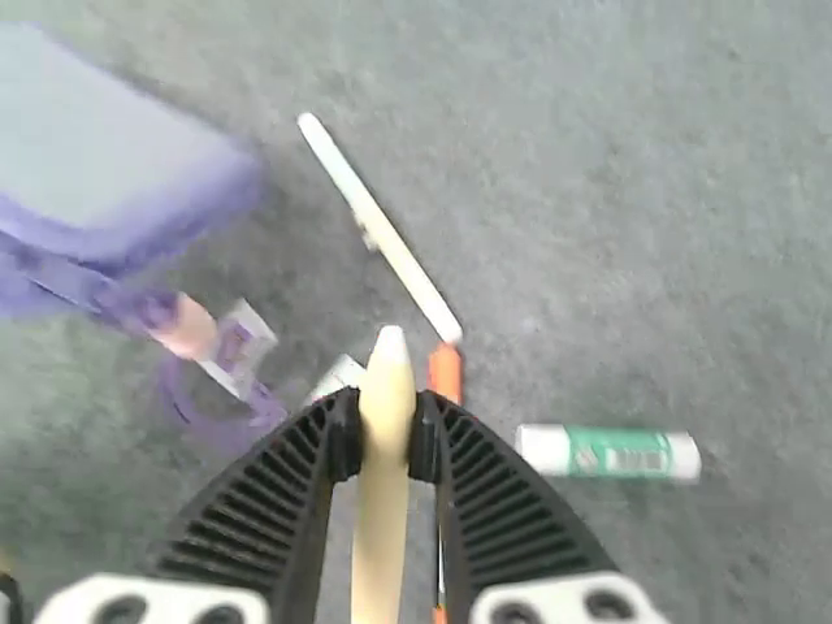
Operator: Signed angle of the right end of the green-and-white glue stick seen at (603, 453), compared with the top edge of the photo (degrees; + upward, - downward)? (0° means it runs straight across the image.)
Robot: -3
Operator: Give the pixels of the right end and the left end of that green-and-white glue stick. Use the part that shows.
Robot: (700, 458) and (515, 448)
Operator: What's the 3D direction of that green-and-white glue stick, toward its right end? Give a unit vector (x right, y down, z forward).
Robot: (1.00, 0.05, -0.03)
